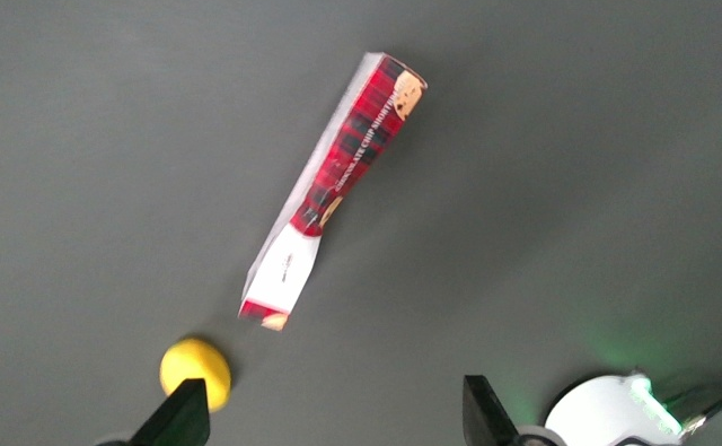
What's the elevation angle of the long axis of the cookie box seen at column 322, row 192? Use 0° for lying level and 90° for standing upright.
5°
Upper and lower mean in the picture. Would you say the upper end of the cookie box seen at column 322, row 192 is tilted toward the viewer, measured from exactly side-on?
yes
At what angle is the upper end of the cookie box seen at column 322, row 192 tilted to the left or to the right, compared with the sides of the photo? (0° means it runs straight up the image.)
29° right
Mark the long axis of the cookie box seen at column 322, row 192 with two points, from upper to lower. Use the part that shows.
column 397, row 59 and column 249, row 321
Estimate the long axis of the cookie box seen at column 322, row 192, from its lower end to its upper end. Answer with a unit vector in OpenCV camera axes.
(0.50, -0.81, -0.32)
